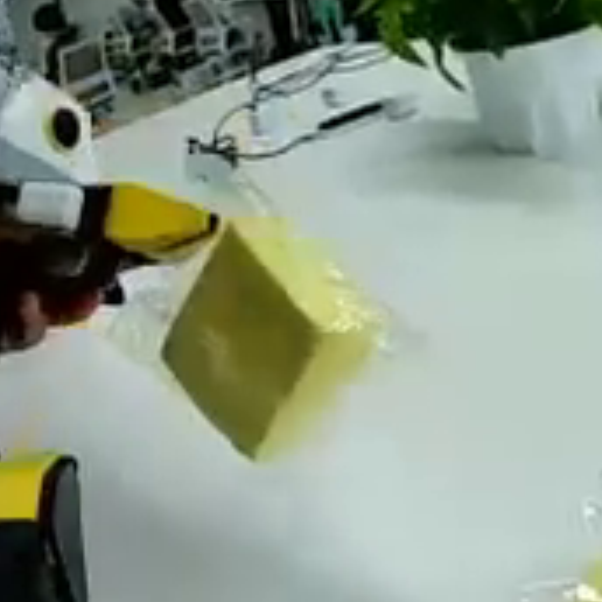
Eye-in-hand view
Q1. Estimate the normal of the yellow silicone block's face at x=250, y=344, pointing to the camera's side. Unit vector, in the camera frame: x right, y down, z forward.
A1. [-0.69, -0.05, -0.72]

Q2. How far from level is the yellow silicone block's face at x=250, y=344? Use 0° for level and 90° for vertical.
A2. 55 deg

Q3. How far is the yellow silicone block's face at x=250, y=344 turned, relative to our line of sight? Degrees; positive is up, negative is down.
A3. 0

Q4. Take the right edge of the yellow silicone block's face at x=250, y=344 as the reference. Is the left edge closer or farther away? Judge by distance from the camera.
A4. Farther away

